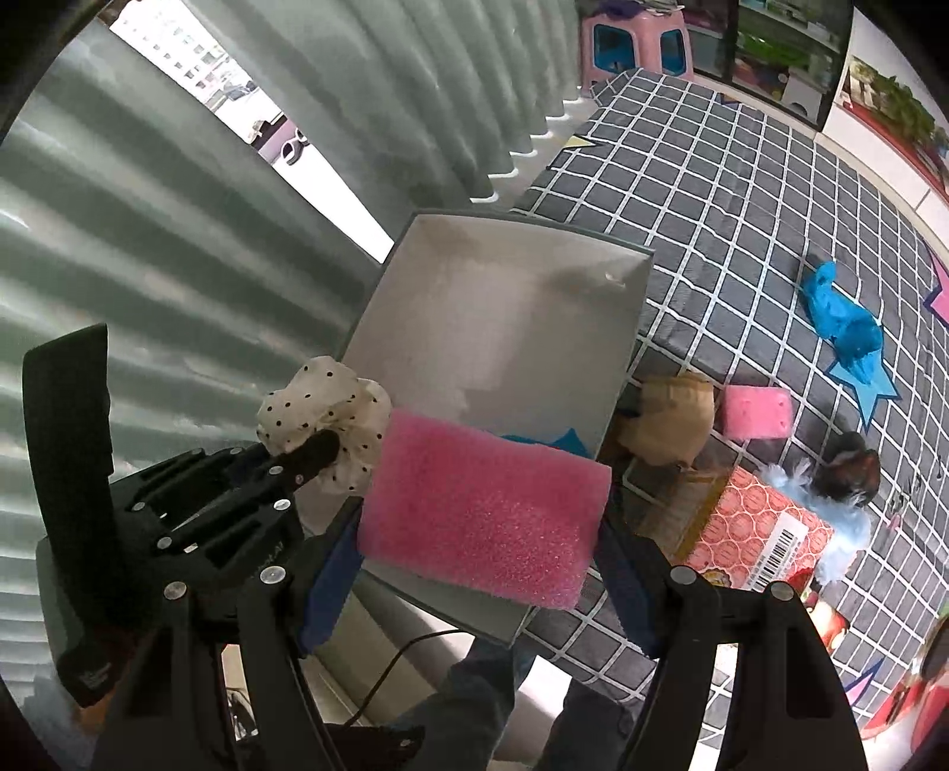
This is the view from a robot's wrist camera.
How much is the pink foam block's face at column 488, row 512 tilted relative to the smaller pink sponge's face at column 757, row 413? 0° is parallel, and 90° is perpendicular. 17 degrees
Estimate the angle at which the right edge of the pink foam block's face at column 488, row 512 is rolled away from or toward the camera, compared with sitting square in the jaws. 2 degrees toward
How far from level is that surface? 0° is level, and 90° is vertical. 14 degrees
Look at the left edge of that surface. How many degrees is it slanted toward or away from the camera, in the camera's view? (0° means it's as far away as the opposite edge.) 1 degree away
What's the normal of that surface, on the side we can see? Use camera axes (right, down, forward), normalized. [-0.05, -0.27, -0.96]
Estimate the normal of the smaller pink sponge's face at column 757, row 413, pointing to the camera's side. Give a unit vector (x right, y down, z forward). [-0.32, -0.15, -0.93]
